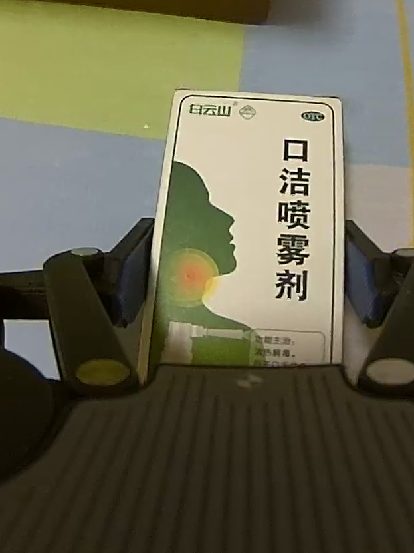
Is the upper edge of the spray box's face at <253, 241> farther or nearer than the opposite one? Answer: Farther
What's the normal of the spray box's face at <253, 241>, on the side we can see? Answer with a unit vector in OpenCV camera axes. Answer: [-0.06, -0.16, -0.98]
